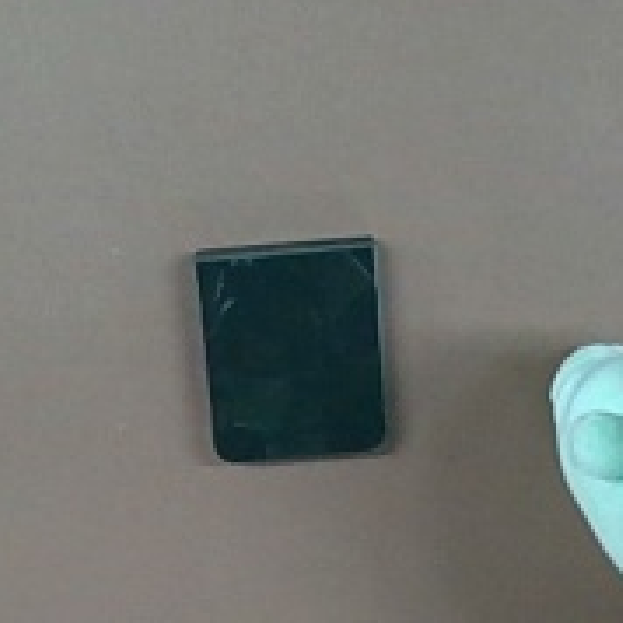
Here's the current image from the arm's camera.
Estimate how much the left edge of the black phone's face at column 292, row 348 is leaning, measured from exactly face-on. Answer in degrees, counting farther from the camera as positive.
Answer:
1
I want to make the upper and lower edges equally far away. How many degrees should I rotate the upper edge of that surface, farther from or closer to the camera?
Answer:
Turn it 6 degrees farther from the camera.
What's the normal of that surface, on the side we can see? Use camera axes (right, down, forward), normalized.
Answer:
(-0.01, 0.07, -1.00)
